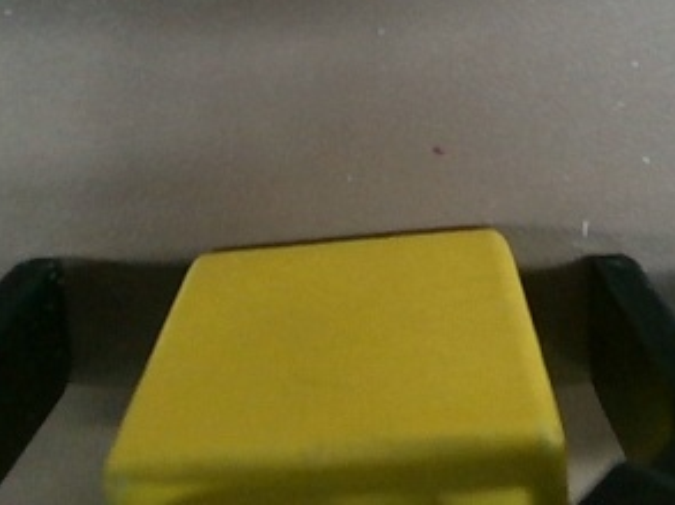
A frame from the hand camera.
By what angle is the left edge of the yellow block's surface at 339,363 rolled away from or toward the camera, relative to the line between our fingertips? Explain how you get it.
Normal (right, down, forward): x=-0.12, y=-0.87, z=-0.48
Line between the fingertips: x=1.00, y=-0.01, z=-0.05
Result: away by 5 deg
